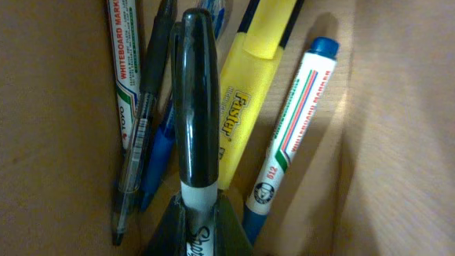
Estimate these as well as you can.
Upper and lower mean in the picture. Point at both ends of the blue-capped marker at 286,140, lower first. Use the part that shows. 243,239 and 329,39
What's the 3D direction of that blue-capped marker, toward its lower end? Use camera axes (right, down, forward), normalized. (-0.34, 0.91, 0.23)
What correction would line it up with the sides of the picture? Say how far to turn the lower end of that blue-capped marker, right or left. Turn it 23° right
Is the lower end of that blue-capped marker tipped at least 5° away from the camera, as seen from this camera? Yes
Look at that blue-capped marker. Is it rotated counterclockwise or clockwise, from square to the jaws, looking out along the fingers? Clockwise
